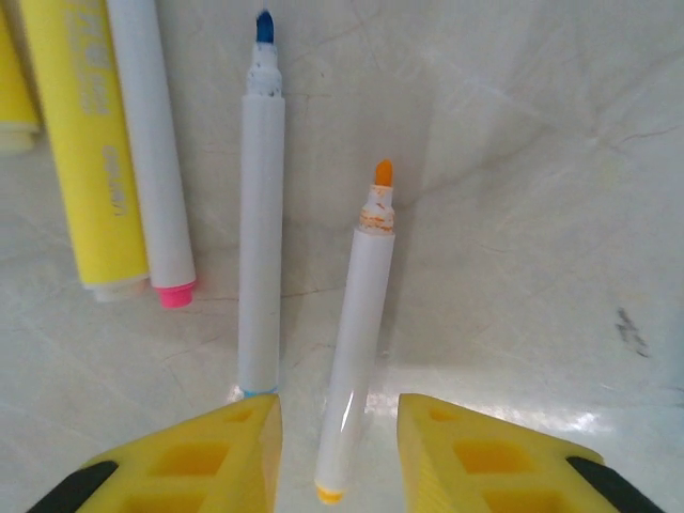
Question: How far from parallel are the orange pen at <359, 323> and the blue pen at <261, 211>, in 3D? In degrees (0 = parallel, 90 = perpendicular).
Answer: 5 deg

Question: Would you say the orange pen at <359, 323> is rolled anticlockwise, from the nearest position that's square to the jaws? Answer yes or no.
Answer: no

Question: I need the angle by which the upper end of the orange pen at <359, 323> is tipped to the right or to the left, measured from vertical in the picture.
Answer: 10 deg right

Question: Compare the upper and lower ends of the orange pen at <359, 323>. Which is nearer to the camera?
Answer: upper

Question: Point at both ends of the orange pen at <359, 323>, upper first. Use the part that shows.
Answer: <387, 160> and <328, 503>

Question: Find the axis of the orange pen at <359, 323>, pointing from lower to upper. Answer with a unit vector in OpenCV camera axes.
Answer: x=0.15, y=-0.96, z=-0.24

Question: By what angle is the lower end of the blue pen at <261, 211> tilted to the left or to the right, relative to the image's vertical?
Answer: 1 deg left

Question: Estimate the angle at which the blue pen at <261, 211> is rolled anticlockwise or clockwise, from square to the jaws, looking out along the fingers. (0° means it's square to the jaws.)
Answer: 4 deg clockwise

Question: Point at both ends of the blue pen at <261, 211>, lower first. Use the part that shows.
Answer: <257, 395> and <267, 10>

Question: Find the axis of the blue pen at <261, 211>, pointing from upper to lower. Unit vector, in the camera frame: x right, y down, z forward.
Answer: x=-0.06, y=0.98, z=0.21

